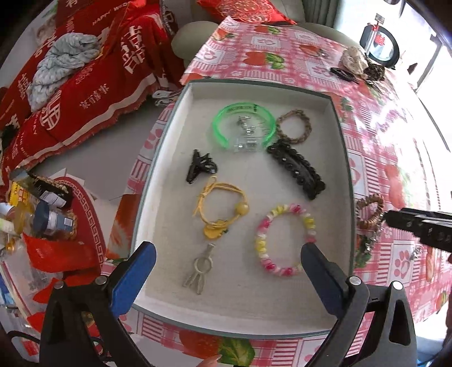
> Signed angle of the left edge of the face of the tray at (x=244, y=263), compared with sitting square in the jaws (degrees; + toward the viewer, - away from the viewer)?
-4
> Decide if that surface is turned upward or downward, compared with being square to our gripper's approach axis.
Up.
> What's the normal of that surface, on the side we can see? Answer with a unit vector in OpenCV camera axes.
(-0.07, -0.36, -0.93)
